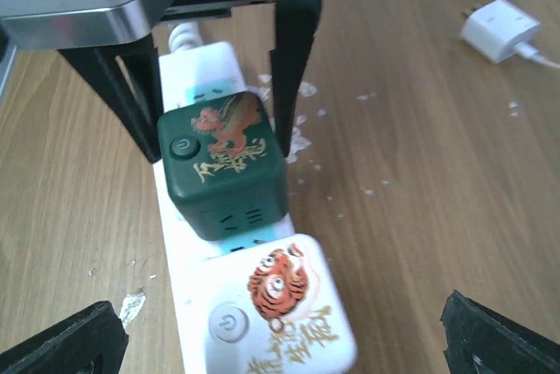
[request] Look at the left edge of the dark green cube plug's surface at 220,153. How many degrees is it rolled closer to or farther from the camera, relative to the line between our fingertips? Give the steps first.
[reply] Normal (right, down, forward): (-0.06, -0.48, -0.87)
Line between the fingertips: (1.00, -0.01, -0.01)
Result: Farther by 3°.
